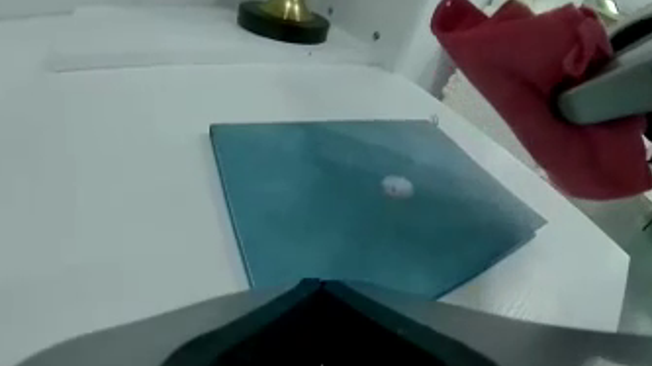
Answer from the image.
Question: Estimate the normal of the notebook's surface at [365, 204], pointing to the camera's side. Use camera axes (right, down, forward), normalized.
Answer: (0.27, -0.71, -0.65)

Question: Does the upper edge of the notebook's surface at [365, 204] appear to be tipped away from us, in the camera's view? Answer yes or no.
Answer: yes

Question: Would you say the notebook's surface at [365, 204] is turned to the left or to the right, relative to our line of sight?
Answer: right

